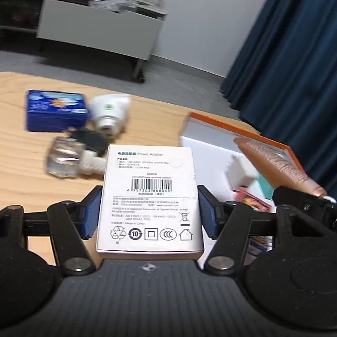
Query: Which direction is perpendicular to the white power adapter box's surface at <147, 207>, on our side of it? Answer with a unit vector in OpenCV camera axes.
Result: [0.08, -0.60, -0.79]
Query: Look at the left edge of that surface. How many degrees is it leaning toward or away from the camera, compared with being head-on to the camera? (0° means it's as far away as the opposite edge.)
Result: 1° toward the camera
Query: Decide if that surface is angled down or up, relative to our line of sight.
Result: up
